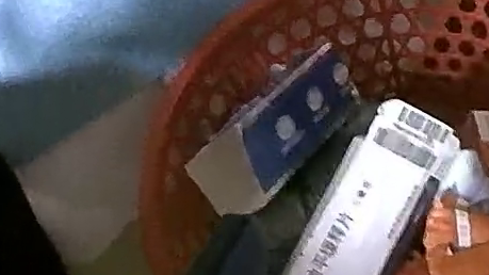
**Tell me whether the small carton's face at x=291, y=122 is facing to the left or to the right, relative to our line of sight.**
to the right

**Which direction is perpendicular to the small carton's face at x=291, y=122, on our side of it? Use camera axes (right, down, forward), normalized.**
(0.47, -0.09, -0.88)

